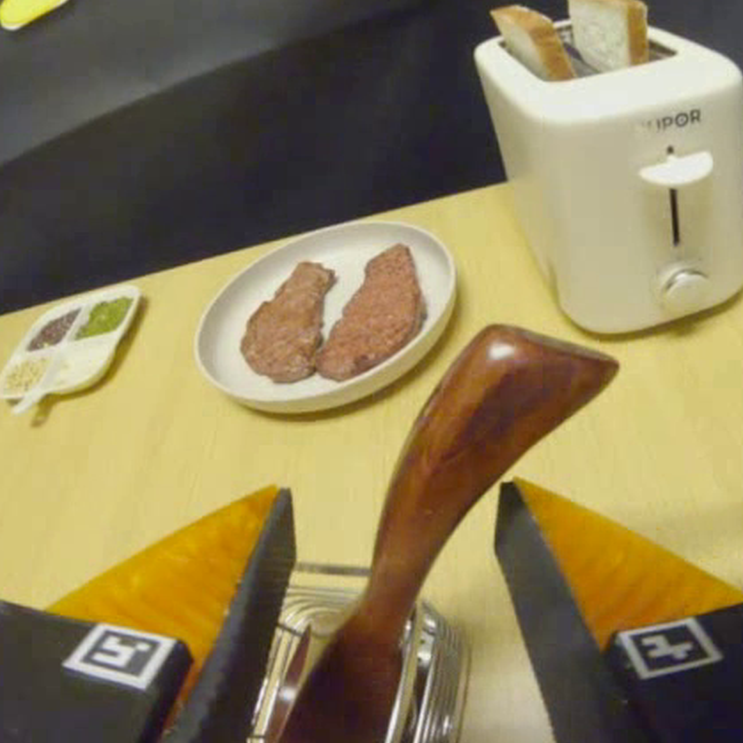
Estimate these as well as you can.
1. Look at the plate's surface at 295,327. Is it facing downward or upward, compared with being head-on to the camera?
up
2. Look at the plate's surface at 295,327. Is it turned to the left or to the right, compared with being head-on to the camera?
left
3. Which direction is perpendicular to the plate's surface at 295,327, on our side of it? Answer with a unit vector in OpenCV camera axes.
x=-0.34, y=-0.64, z=-0.69
